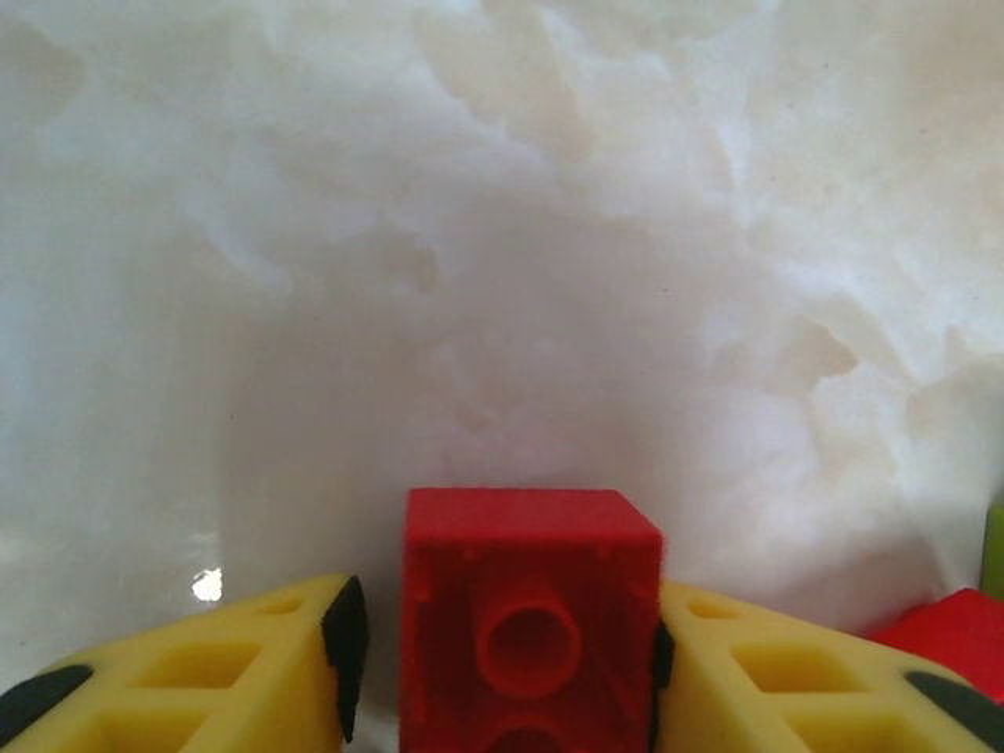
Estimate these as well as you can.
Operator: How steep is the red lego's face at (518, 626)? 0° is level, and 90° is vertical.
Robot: 4°.
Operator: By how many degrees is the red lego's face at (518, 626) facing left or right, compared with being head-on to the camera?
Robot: Right by 9°.
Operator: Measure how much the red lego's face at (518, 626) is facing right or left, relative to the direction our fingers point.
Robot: Right by 6°.
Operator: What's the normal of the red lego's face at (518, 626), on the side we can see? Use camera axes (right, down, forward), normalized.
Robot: (0.11, 0.06, -0.99)
